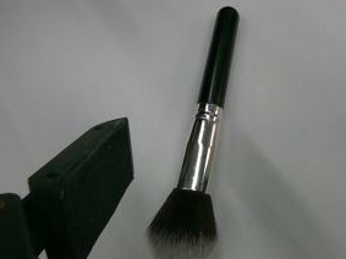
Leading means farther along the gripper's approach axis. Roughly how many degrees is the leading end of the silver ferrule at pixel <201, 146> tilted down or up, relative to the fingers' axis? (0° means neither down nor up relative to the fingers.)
48° up
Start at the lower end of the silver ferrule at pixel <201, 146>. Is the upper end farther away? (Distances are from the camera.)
Yes
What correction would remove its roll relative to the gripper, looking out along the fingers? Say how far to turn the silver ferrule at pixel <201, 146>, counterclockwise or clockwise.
Turn it 12° counterclockwise
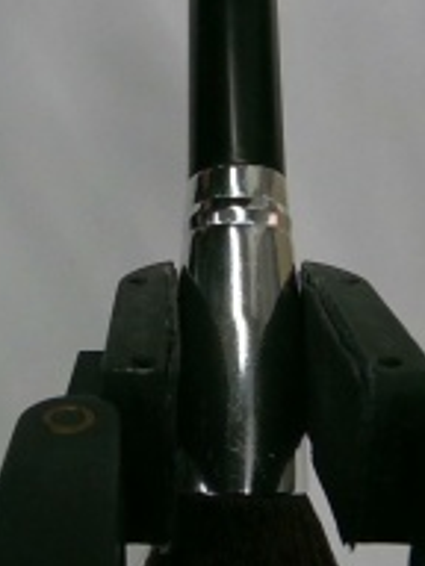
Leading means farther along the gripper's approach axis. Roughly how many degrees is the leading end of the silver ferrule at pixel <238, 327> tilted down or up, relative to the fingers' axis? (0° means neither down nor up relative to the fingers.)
61° up
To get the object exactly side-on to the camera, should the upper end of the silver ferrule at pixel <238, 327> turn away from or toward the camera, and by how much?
Turn it 7° toward the camera
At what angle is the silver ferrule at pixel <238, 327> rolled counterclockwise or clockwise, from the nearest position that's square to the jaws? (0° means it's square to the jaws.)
0°
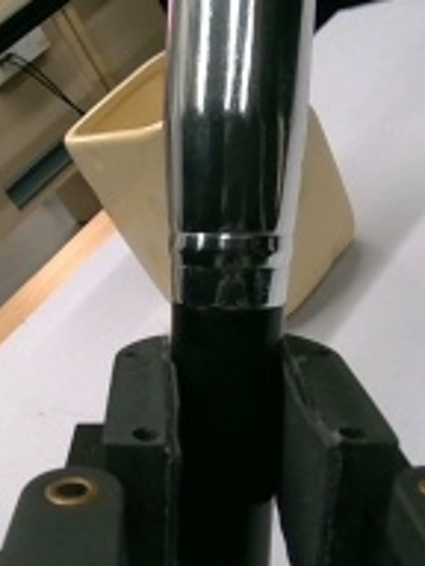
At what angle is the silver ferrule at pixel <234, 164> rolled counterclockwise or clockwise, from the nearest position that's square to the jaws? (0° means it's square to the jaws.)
1° clockwise
